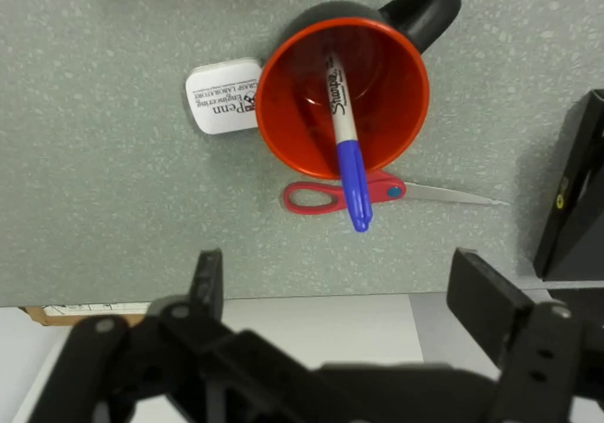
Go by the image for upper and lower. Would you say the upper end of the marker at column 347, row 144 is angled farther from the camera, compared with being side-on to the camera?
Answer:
Yes
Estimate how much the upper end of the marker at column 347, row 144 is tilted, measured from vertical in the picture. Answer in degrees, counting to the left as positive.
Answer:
11
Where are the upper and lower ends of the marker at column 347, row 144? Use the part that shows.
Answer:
column 329, row 52 and column 364, row 231
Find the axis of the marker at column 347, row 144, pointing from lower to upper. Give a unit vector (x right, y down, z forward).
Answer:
(-0.15, -0.96, 0.26)
